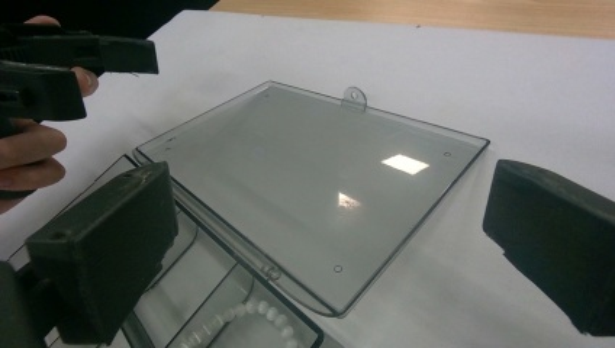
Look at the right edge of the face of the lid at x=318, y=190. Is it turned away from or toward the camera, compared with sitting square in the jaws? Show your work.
Normal (right, down, forward): [-0.33, -0.60, -0.73]
Line between the fingertips: [1.00, 0.01, 0.01]
Result: toward
